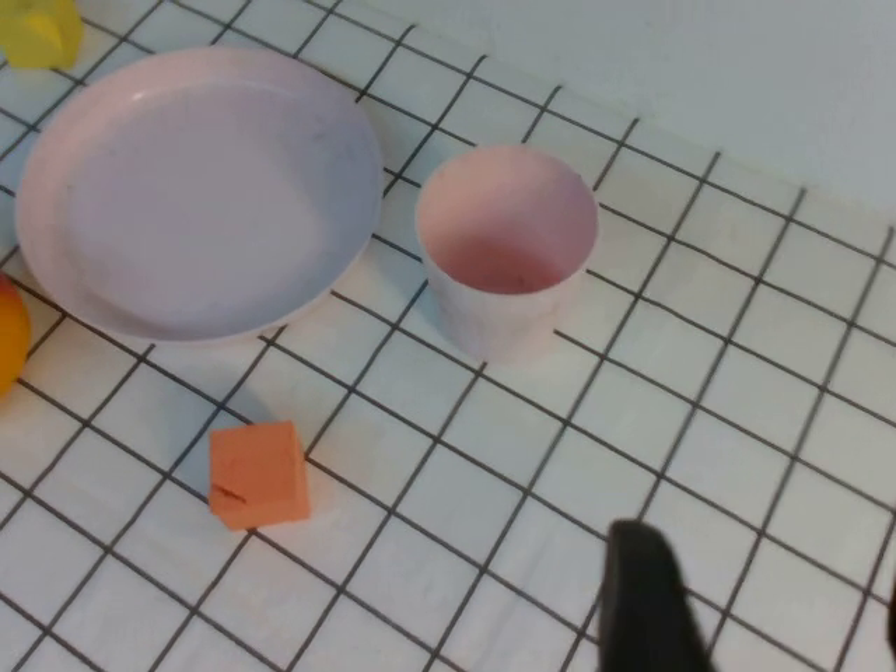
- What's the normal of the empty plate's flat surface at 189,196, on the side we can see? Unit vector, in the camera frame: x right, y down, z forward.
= [0.04, -0.45, -0.89]
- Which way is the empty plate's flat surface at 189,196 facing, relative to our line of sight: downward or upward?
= up
